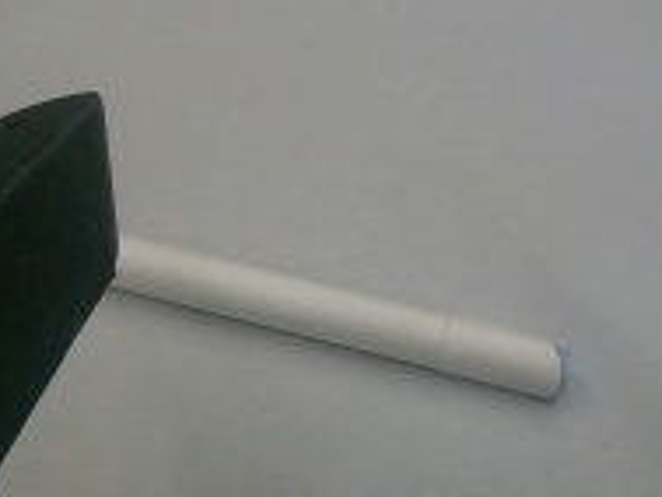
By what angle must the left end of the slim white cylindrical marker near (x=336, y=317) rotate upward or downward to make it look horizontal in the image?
Turn it 15 degrees downward.
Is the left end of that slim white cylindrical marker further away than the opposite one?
Yep.
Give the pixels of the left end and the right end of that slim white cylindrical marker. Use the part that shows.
(x=114, y=257) and (x=563, y=376)
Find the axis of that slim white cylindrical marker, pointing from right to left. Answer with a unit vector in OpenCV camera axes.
(-0.96, -0.24, 0.16)
